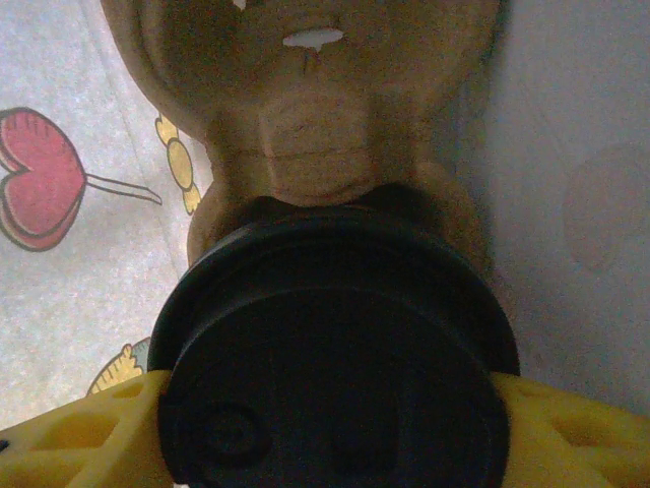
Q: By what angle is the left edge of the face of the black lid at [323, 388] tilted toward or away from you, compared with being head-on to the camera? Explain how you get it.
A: Normal (right, down, forward): [-0.04, 0.29, -0.96]
Result: 3 degrees away
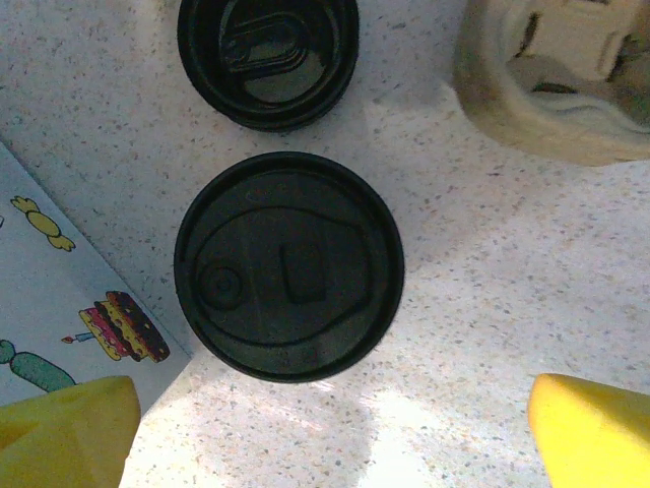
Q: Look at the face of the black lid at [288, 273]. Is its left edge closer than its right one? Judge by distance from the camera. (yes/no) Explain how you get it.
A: Normal (right, down, forward): [-0.09, 0.08, -0.99]
Result: no
